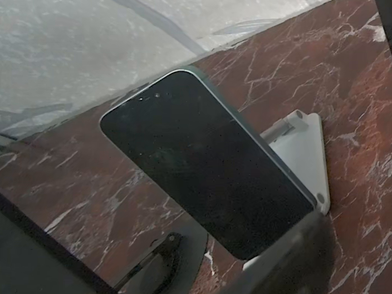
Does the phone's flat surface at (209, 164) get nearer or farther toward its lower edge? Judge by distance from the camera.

farther

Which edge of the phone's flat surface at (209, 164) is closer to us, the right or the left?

right

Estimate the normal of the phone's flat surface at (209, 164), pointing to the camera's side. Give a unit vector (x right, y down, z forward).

x=-0.39, y=0.46, z=-0.80

